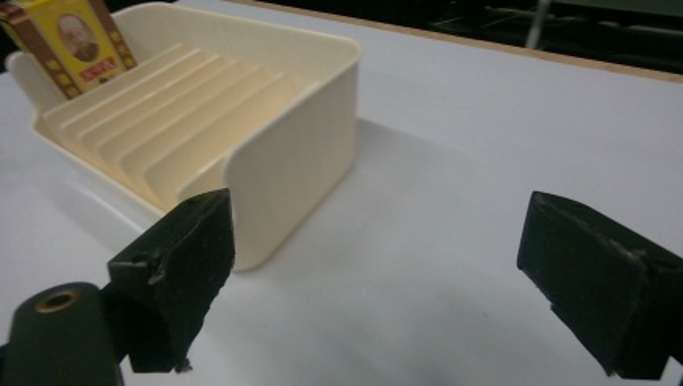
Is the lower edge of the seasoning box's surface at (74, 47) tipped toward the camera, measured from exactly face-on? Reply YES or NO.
NO

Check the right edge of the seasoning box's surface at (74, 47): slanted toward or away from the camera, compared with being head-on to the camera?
away from the camera

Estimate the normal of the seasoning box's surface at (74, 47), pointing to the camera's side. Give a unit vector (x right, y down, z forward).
[0.82, 0.41, -0.40]

